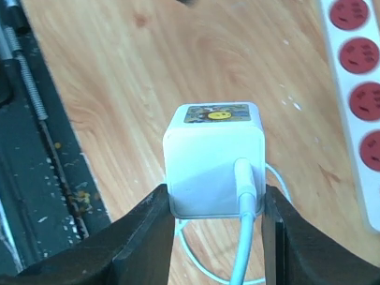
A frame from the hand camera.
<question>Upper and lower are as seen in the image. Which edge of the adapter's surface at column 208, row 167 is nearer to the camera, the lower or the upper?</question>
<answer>Upper</answer>
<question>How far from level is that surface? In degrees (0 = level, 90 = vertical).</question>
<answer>34 deg</answer>
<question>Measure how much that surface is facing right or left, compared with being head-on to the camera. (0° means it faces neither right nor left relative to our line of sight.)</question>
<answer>Left by 4 deg</answer>
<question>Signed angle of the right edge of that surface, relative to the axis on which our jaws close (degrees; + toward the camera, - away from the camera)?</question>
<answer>0</answer>
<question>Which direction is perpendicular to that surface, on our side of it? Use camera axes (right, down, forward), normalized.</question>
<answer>(-0.10, 0.30, -0.95)</answer>
